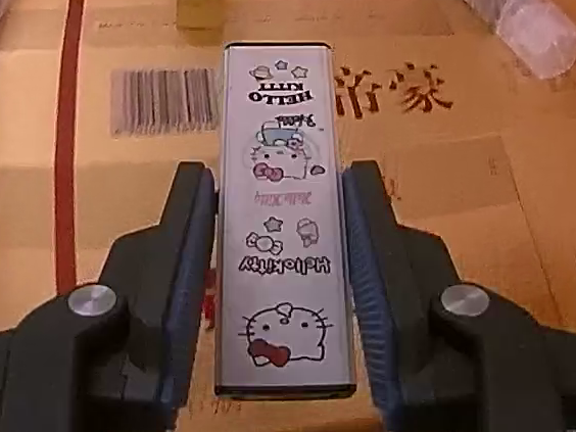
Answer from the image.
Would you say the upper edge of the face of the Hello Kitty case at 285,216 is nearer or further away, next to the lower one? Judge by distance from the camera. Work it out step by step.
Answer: Normal (right, down, forward): x=0.03, y=-0.33, z=-0.94
Result: further away
